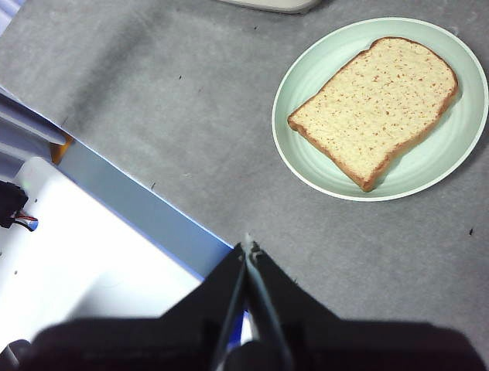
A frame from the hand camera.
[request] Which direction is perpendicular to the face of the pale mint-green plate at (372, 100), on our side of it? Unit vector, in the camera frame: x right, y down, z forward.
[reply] [-0.37, -0.30, -0.88]
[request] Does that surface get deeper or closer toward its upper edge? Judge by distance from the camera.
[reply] Deeper
